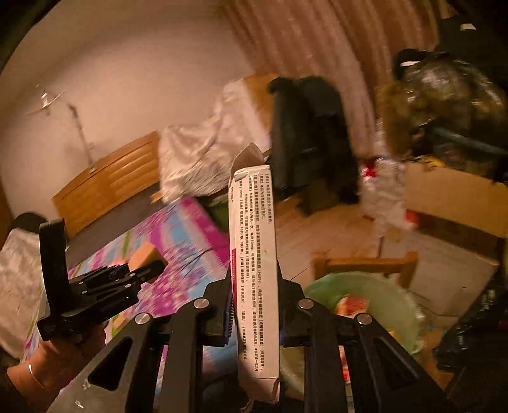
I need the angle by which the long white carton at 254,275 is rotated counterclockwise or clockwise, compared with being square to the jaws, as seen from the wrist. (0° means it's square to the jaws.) 2 degrees counterclockwise
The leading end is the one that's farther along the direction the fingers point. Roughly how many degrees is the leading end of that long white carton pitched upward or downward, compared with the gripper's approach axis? 56 degrees upward
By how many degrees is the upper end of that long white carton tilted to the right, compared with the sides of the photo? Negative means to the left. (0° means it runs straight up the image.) -2
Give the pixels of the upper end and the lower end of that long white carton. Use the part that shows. 250,144 and 259,403
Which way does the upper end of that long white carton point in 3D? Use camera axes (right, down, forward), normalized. x=-0.03, y=-0.92, z=0.38
